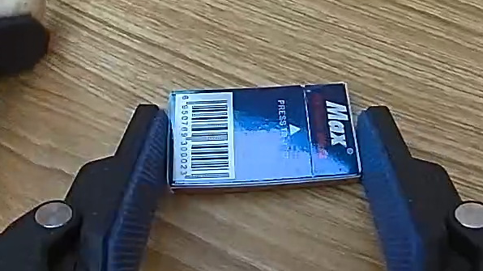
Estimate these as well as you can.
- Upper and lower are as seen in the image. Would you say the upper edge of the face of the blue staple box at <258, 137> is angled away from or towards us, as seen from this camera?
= away
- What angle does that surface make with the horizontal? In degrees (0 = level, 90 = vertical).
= 3°
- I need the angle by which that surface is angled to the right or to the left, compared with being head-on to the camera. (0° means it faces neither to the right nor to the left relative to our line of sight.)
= 0°
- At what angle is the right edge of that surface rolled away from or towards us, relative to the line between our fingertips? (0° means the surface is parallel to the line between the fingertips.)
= 0°
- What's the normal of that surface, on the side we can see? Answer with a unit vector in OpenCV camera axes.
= x=-0.03, y=-0.37, z=-0.93
